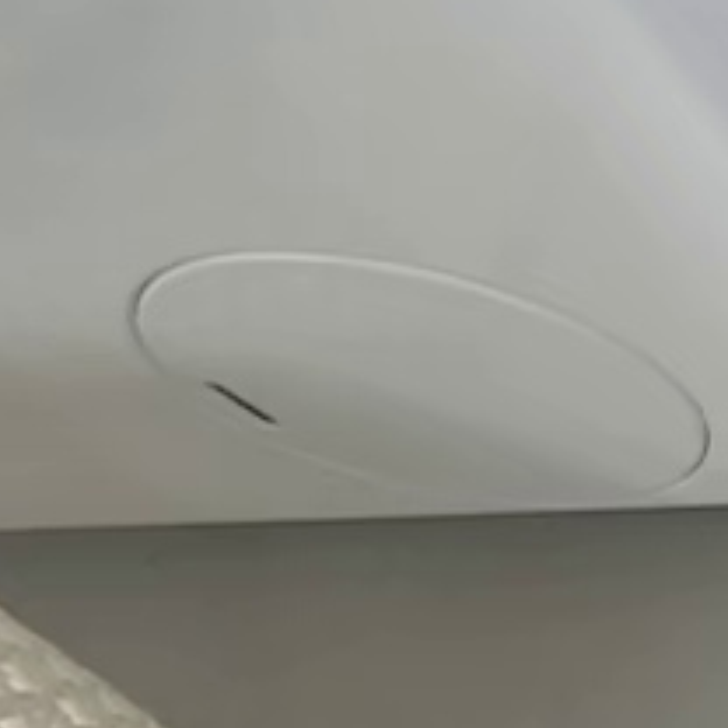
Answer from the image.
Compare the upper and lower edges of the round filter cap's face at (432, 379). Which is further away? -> the lower edge
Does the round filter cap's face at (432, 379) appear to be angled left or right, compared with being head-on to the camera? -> left
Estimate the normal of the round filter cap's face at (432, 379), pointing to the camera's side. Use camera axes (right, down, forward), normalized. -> x=-0.30, y=0.88, z=-0.37
